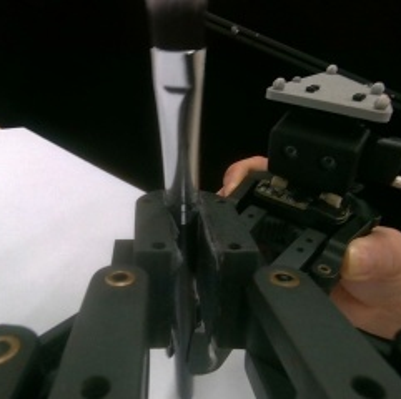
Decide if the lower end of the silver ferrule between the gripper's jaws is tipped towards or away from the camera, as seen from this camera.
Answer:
Away.
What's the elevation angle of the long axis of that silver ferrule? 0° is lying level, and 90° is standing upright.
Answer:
56°.
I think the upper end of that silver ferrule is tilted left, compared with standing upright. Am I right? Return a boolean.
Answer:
True
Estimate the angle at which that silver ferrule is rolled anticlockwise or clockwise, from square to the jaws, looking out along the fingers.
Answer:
5° anticlockwise.
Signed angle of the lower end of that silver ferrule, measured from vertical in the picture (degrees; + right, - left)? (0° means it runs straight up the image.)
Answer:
1
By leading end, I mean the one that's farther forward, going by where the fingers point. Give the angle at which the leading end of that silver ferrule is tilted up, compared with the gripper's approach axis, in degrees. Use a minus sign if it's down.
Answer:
-65
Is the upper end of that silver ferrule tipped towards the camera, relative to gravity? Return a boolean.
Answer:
True
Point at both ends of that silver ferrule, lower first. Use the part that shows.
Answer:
183,223 and 179,47
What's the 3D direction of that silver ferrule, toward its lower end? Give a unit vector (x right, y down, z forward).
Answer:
[-0.02, 0.74, 0.68]
